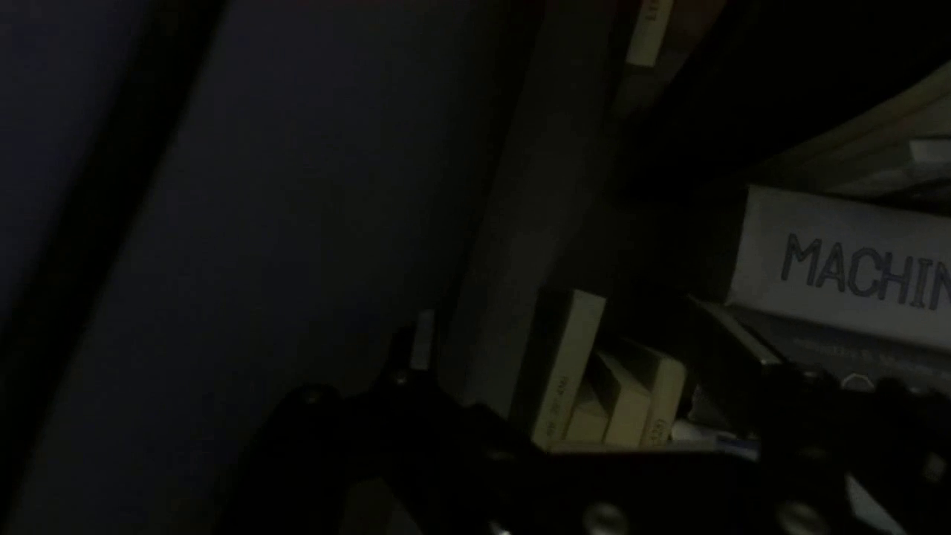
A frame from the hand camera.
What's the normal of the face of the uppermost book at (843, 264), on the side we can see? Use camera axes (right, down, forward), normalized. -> x=-0.11, y=-0.09, z=-0.99
